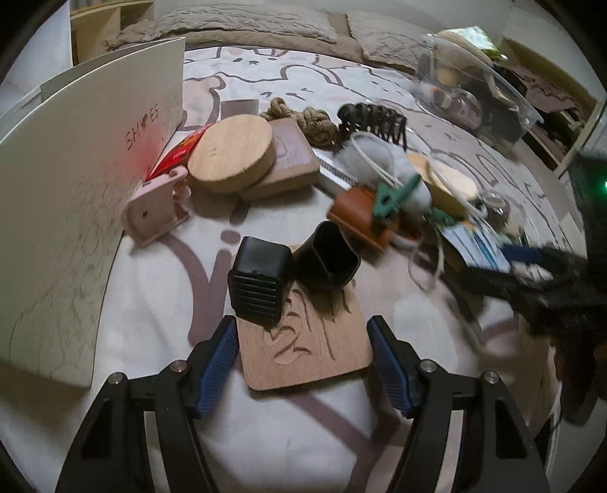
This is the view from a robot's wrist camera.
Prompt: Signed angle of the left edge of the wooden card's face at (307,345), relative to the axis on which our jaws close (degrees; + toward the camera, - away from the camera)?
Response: 4

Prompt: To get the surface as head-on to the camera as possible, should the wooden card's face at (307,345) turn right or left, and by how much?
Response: turn it 7° left

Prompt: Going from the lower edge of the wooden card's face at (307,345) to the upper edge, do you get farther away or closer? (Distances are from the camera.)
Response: farther away

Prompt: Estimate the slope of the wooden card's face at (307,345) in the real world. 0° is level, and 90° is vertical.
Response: 4°

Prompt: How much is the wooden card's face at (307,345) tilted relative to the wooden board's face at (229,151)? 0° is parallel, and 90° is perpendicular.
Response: 20°

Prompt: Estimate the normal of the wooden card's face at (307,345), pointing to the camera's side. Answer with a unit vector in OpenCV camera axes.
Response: (0.10, -0.57, -0.82)

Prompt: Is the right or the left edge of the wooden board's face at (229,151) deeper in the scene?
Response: the left edge

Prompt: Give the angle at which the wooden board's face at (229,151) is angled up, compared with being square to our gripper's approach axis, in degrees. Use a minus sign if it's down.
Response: 31

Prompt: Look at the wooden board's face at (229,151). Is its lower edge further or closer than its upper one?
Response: closer

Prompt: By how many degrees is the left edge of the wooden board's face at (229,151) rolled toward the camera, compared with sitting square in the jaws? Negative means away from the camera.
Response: -8

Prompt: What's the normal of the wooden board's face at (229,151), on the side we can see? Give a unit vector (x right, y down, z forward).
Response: (-0.12, -0.33, -0.94)

